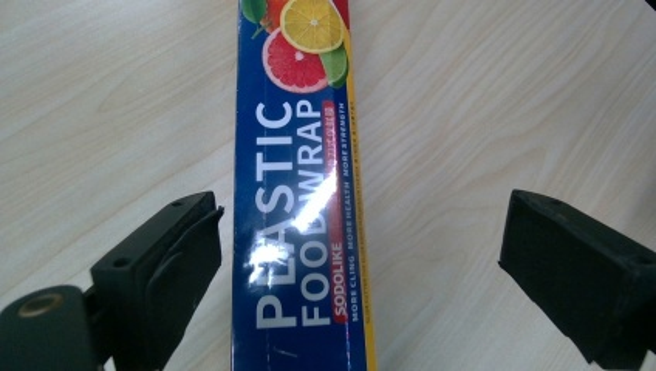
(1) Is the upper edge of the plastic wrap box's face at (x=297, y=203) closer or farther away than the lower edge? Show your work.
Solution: Normal (right, down, forward): (0.13, -0.25, -0.96)
Result: Farther away.
